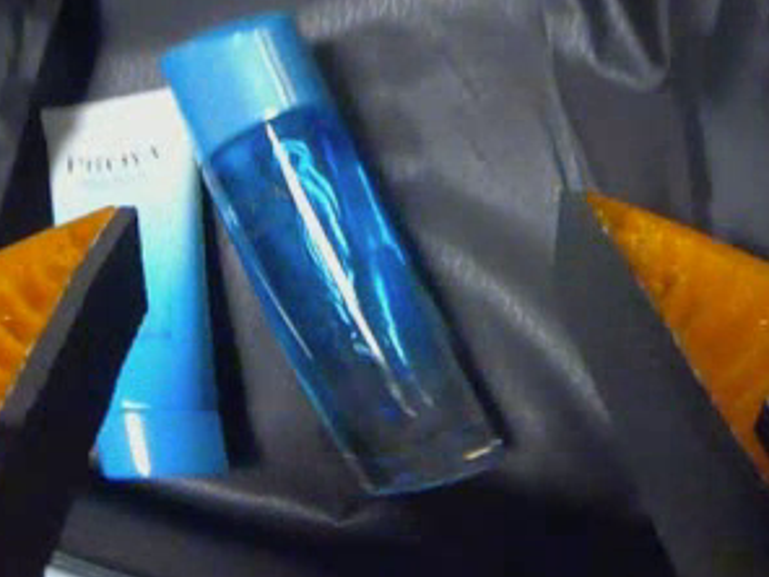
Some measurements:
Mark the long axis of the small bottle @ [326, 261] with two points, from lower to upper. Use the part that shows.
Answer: [439, 486] and [224, 26]
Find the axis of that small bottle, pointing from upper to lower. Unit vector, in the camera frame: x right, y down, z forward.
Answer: x=0.37, y=0.92, z=0.13
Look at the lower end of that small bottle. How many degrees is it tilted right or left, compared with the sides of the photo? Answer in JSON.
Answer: {"direction": "right", "degrees": 25}
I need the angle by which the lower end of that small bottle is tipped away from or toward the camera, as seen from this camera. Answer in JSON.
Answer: {"direction": "away", "degrees": 4}
